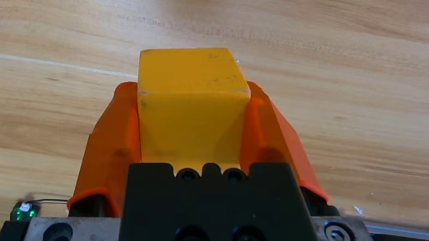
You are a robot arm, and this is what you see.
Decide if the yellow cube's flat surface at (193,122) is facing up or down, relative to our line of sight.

Down.

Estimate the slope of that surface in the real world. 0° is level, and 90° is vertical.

5°.

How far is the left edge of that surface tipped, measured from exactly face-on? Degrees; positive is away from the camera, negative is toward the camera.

-6

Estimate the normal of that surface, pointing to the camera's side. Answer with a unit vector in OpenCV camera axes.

(0.14, 0.59, -0.79)

